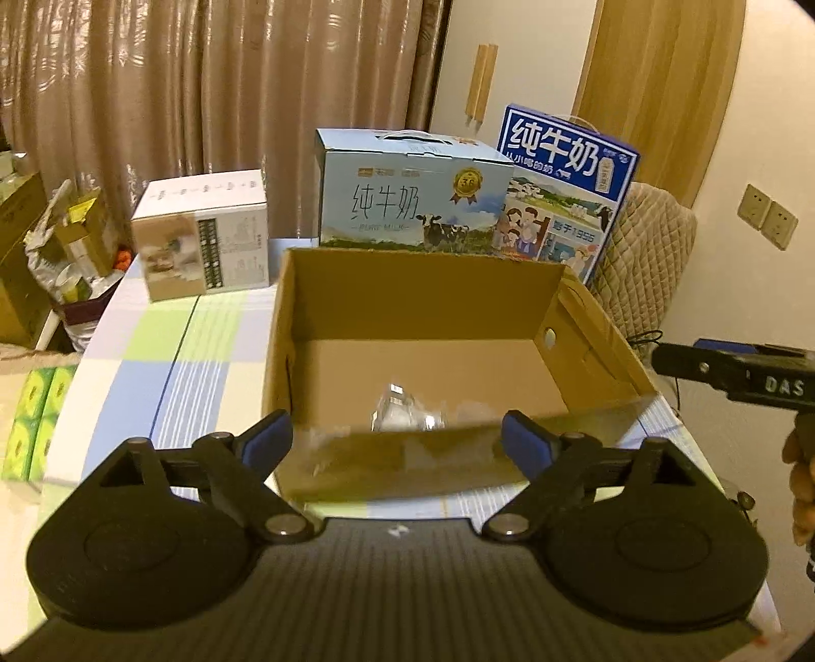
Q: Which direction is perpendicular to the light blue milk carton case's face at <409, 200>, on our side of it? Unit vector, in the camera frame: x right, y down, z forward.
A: (0.31, 0.67, -0.68)
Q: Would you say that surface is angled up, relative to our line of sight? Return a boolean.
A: false
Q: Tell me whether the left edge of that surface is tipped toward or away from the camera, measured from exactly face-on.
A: toward the camera
